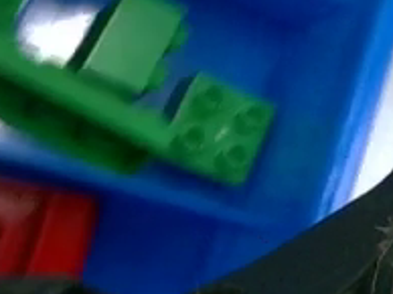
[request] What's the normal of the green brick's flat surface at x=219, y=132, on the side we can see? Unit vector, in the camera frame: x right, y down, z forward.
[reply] (0.29, -0.07, -0.95)
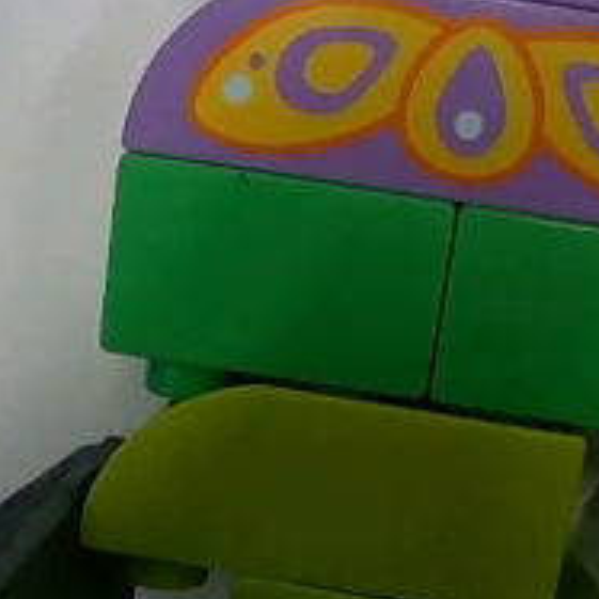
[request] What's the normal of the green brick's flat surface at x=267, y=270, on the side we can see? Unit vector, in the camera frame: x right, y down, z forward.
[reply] (-0.14, 0.16, -0.98)
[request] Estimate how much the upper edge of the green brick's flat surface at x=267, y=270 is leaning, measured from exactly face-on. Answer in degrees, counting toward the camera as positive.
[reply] 8
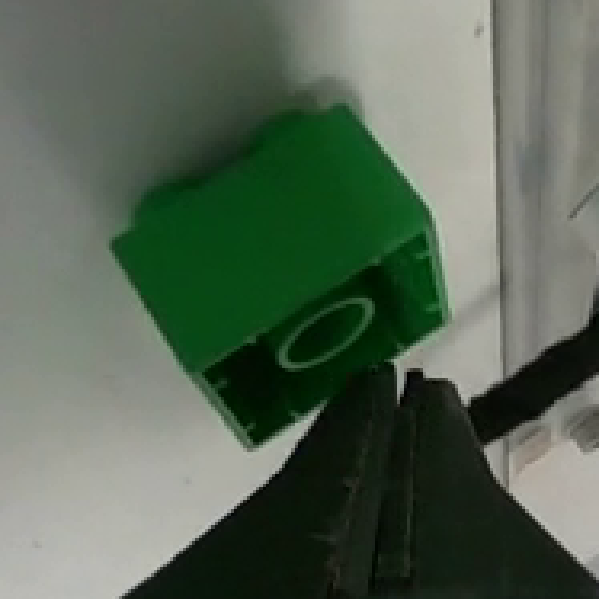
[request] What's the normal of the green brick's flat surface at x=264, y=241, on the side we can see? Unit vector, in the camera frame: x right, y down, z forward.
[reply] (-0.18, -0.41, -0.90)
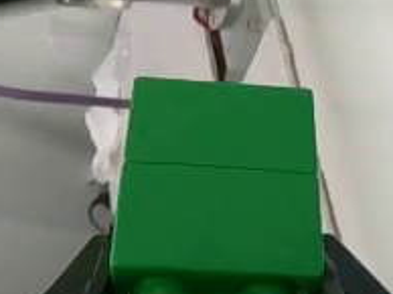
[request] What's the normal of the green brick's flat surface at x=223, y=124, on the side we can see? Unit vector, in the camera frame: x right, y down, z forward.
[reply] (0.00, -0.63, -0.77)
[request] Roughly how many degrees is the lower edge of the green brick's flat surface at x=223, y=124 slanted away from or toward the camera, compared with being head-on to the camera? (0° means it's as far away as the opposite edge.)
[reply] 41 deg toward the camera
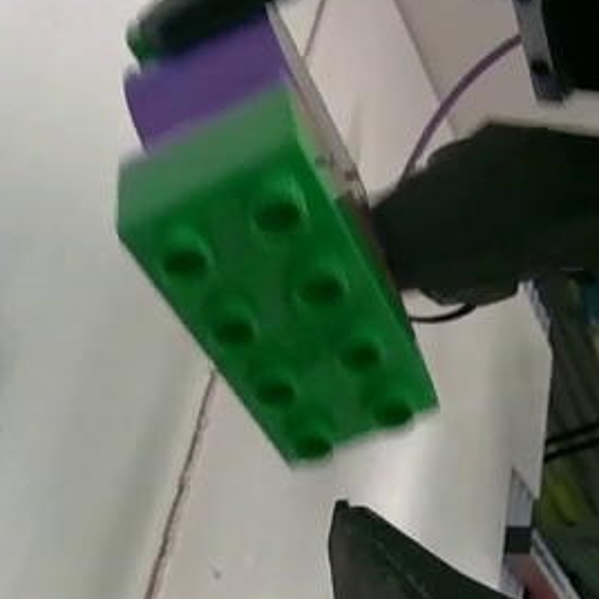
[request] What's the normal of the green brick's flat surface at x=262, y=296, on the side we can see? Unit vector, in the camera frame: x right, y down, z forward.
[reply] (0.09, 0.57, -0.82)
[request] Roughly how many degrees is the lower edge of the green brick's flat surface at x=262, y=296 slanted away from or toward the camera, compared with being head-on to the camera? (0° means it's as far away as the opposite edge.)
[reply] 35 deg away from the camera
